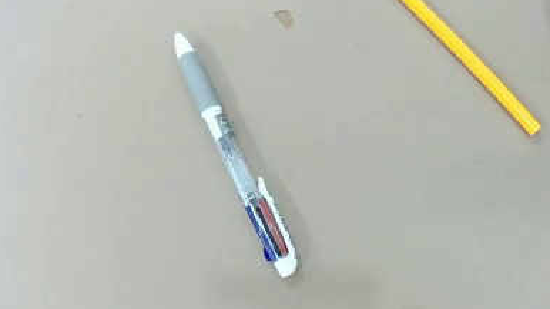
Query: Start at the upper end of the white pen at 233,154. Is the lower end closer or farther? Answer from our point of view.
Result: Closer
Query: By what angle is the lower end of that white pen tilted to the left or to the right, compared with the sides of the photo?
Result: Right by 26 deg
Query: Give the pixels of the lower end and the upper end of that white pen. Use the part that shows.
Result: 292,274 and 175,33
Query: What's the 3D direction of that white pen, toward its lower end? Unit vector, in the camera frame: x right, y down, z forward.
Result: (0.44, 0.86, -0.25)
